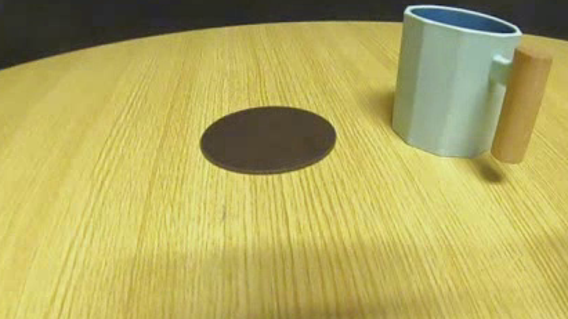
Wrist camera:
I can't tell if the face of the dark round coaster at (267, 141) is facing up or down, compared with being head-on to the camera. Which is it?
up
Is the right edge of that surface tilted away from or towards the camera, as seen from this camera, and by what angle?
6° towards
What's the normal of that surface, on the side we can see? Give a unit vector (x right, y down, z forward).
x=-0.03, y=-0.81, z=-0.58
